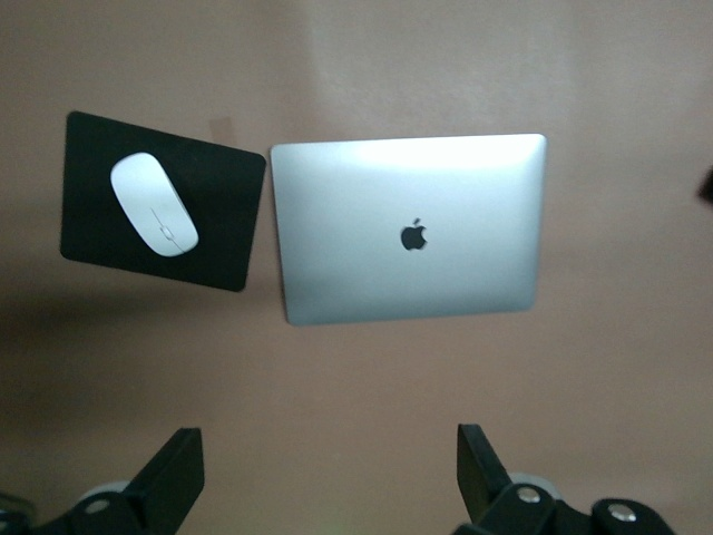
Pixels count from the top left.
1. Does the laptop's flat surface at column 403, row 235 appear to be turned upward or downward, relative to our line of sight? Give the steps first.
Normal (right, down, forward): x=0.07, y=0.28, z=-0.96
Result: Downward.
